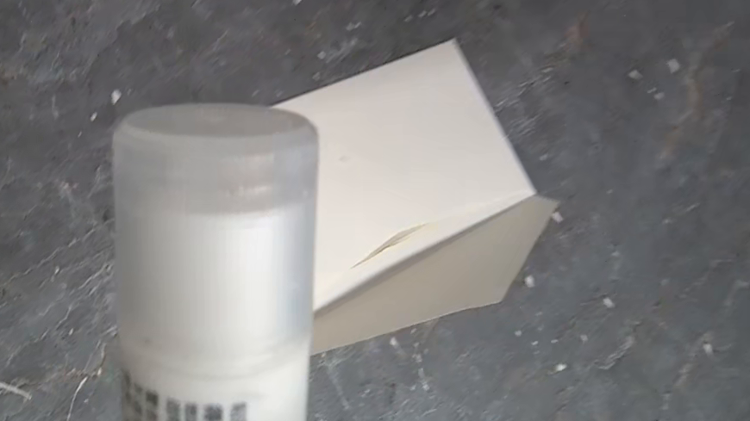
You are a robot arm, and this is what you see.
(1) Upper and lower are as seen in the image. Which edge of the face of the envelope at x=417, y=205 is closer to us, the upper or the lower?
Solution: The lower edge.
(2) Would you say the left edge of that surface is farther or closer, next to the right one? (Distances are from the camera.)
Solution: Closer.
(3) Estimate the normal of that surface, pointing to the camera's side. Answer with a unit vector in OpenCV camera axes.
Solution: (0.52, -0.26, -0.81)
